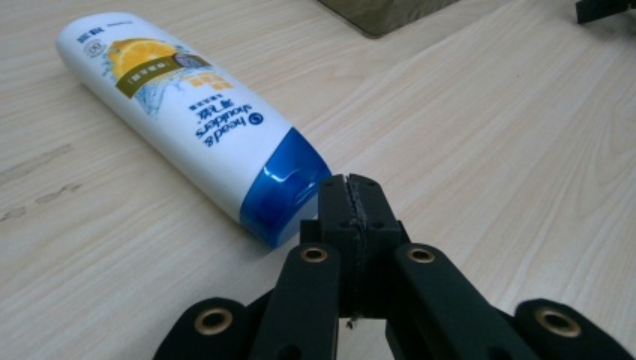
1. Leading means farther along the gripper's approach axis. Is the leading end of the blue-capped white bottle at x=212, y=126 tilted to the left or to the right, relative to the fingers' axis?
to the left
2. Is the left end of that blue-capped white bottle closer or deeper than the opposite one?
deeper
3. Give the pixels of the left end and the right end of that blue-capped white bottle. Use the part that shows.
x=82, y=12 and x=312, y=213
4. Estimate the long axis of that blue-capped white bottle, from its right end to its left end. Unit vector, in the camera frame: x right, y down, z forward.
x=-0.74, y=-0.61, z=0.28
